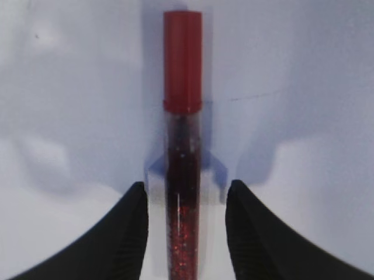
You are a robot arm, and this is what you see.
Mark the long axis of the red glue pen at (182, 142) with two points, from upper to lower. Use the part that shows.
(180, 10) and (183, 279)
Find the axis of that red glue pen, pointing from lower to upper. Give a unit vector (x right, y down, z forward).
x=0.00, y=-0.91, z=-0.42
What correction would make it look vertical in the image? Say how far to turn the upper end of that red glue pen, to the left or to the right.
turn it 1 degree right
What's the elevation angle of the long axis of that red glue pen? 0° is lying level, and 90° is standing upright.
2 degrees
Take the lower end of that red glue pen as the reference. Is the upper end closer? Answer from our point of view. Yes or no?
yes
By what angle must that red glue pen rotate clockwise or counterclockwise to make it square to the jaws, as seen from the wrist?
0 degrees
